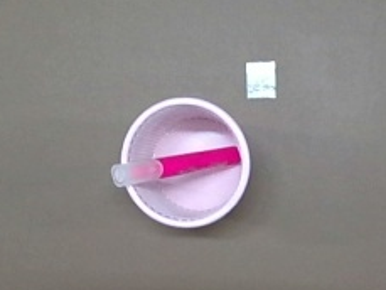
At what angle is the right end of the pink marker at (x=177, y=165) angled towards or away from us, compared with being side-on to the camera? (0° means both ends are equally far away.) away from us by 44°
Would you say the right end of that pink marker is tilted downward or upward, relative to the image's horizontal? upward
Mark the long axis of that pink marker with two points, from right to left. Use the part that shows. (x=240, y=153) and (x=113, y=177)
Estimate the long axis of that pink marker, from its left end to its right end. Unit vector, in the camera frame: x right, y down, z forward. x=0.69, y=-0.12, z=0.71
